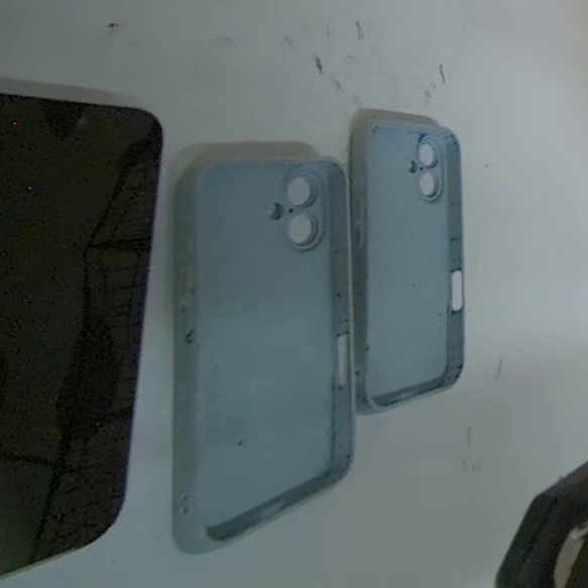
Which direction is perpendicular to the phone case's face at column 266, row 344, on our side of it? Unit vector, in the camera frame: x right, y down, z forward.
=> (0.75, -0.13, -0.65)
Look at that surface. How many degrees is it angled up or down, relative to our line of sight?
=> up by 10°
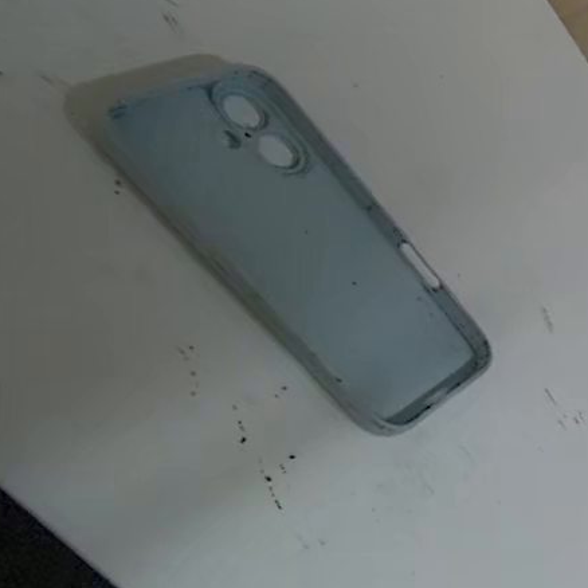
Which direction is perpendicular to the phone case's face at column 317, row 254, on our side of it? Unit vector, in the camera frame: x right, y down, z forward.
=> (0.48, -0.42, -0.77)
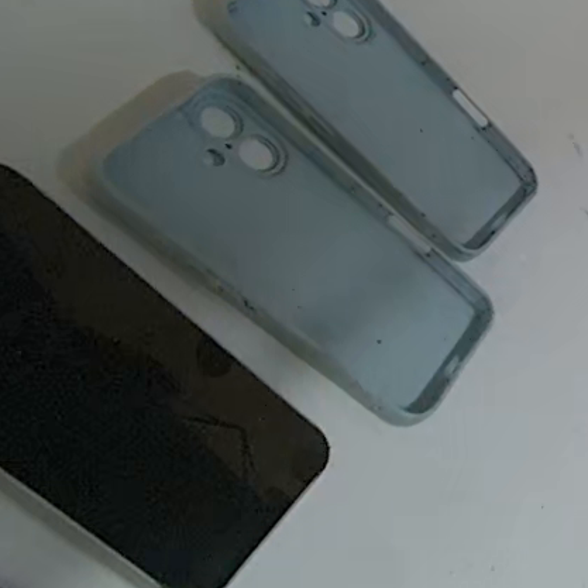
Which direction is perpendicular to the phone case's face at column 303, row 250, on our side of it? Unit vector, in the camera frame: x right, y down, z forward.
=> (0.44, -0.42, -0.79)
